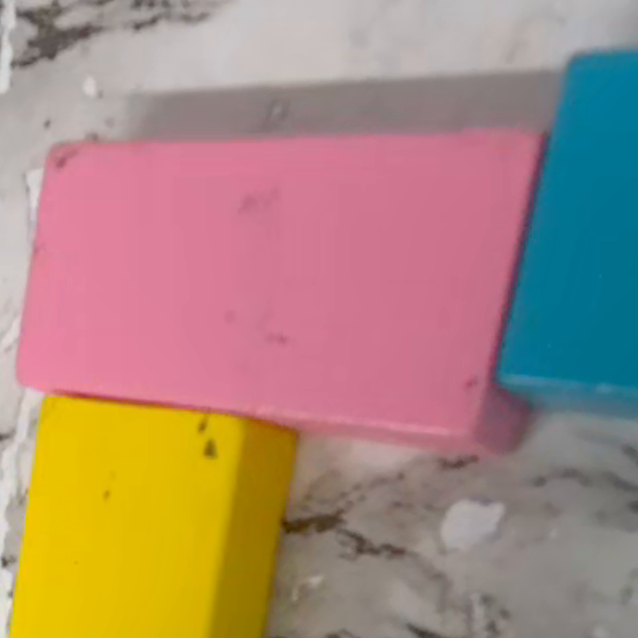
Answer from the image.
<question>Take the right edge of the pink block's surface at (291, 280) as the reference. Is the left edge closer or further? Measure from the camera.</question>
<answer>further</answer>
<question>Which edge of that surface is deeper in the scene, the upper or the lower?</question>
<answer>upper</answer>
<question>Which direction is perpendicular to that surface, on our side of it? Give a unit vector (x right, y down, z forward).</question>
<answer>(-0.38, -0.21, -0.90)</answer>
